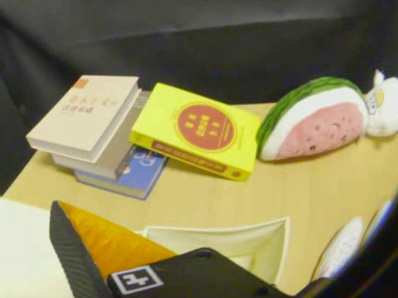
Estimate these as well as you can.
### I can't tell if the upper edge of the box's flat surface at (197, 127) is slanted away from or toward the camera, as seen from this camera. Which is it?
away

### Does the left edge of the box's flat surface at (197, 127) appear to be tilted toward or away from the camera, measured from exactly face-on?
toward

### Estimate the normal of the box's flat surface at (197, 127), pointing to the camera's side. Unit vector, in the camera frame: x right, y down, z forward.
x=0.32, y=-0.52, z=-0.79

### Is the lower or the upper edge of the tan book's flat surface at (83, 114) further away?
upper

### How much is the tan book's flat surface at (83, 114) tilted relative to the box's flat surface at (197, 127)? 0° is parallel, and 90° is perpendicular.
20 degrees

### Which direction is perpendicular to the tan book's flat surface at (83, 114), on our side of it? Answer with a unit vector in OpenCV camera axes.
x=0.00, y=-0.65, z=-0.76

